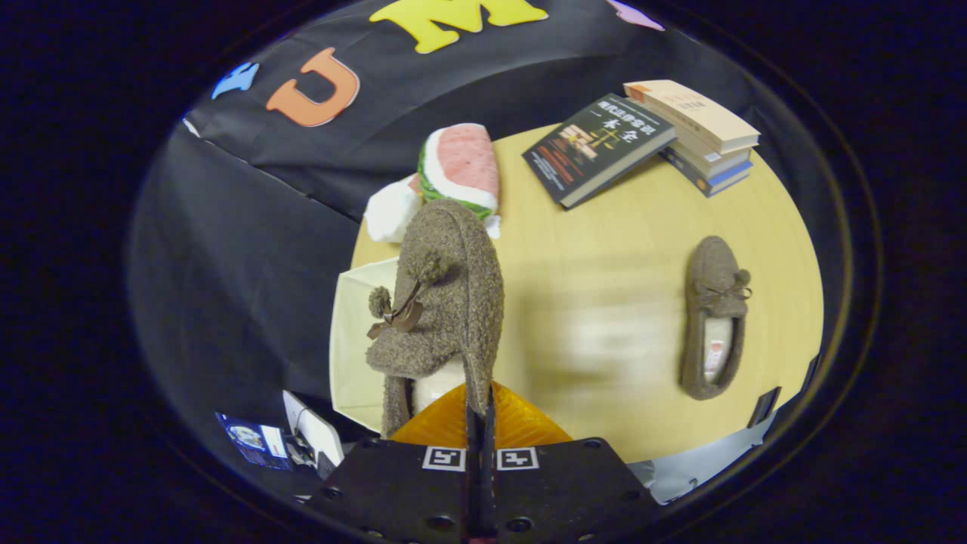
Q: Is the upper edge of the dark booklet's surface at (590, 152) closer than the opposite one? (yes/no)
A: no
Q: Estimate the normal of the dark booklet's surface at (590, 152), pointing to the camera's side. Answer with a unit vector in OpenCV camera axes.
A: (-0.73, -0.13, -0.67)
